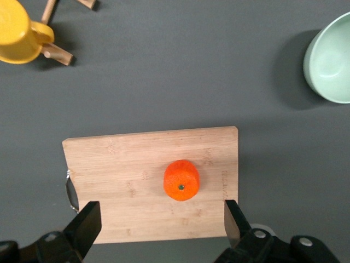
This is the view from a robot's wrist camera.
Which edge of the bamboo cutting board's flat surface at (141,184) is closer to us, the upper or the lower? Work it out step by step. Normal (right, down, forward): (-0.02, 0.27, -0.96)
Result: upper
